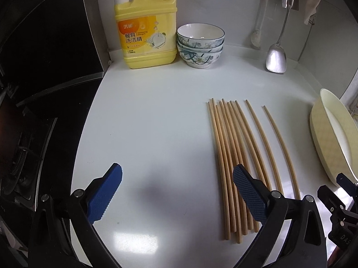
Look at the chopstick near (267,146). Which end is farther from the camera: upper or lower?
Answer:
the upper end
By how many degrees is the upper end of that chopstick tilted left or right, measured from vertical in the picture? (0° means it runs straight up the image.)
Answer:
20 degrees left
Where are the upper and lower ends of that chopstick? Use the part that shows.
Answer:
(246,99) and (281,195)
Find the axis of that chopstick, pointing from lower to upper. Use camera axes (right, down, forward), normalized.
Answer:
[-0.10, -0.85, 0.52]
